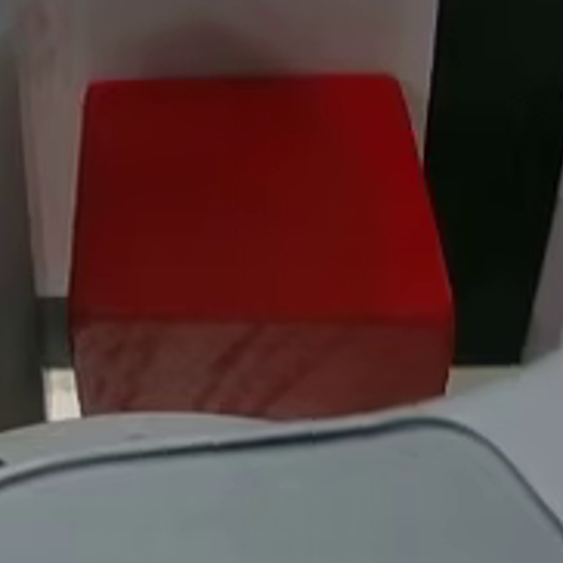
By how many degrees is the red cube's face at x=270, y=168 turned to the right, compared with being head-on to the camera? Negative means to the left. 4
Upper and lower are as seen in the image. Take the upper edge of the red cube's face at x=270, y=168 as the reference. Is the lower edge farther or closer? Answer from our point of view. Closer.
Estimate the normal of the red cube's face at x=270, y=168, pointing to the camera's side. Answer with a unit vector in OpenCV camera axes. (0.05, -0.72, -0.69)
